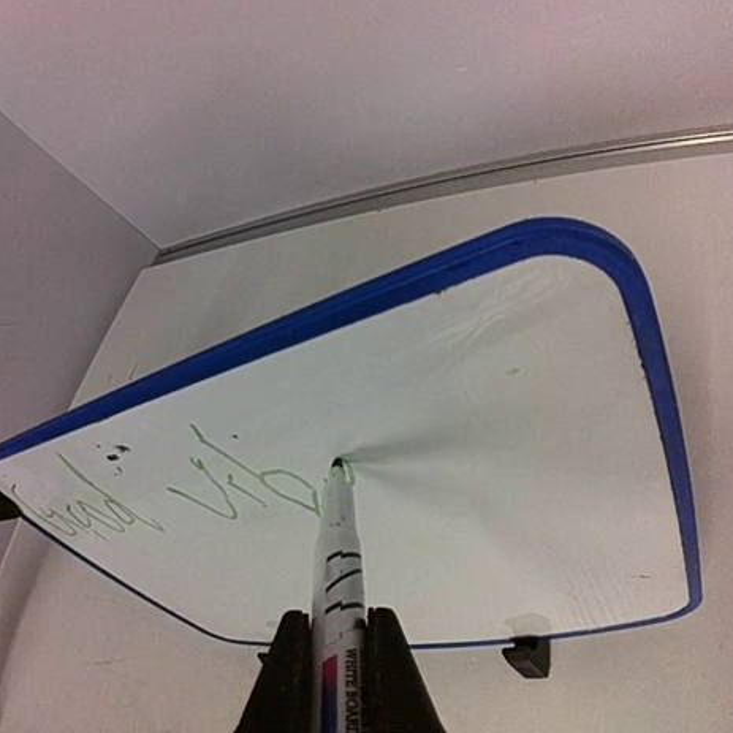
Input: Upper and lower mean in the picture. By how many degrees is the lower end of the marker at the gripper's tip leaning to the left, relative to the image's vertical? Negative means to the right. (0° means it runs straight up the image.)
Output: 0
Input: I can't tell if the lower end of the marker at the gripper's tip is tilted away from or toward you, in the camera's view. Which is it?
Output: toward
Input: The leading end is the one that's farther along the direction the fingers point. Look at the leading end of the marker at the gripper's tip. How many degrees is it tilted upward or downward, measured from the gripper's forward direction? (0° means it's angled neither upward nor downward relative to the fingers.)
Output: down by 12 degrees
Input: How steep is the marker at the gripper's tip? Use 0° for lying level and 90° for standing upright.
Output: 30 degrees
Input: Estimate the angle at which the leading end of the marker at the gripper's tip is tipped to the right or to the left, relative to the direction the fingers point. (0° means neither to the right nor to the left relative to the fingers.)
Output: 0 degrees
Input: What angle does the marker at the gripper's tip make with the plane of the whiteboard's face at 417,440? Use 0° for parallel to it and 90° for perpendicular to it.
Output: 57 degrees
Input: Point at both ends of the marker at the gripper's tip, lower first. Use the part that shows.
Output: 338,732 and 338,459
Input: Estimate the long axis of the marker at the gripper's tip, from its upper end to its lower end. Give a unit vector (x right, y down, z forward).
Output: [0.05, 0.27, -0.96]
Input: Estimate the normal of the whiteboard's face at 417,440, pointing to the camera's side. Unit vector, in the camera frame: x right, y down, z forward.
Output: [-0.16, 0.71, -0.68]
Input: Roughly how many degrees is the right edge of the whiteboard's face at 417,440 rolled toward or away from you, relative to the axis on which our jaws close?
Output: toward by 12 degrees
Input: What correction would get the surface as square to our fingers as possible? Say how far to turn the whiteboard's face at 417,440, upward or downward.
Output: turn it up by 19 degrees
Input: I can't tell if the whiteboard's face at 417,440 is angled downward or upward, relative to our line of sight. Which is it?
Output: down
